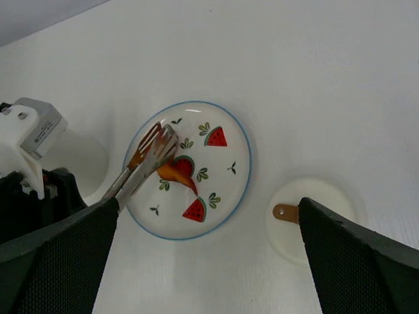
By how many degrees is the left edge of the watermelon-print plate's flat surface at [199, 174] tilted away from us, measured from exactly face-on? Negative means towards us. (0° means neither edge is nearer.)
24
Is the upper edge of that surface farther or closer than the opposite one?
farther
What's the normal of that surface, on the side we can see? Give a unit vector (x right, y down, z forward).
x=-0.37, y=-0.30, z=-0.88
